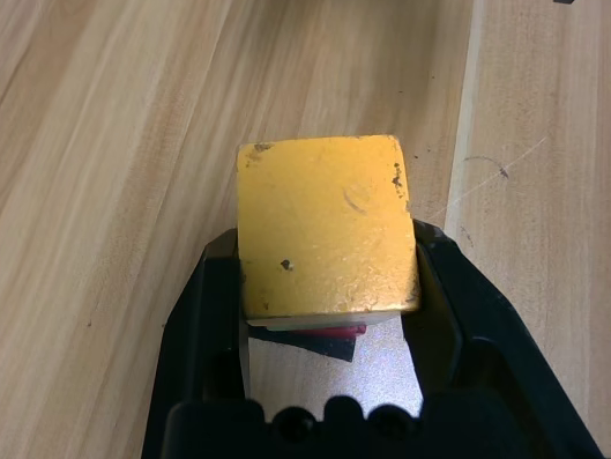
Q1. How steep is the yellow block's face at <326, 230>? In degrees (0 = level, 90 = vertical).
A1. 3°

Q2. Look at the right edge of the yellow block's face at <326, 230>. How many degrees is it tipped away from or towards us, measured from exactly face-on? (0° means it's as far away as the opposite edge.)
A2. away by 4°

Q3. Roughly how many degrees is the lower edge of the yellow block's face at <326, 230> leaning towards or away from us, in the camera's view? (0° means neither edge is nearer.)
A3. towards by 16°

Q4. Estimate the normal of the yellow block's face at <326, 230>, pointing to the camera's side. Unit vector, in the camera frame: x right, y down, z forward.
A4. [0.02, -0.27, -0.96]

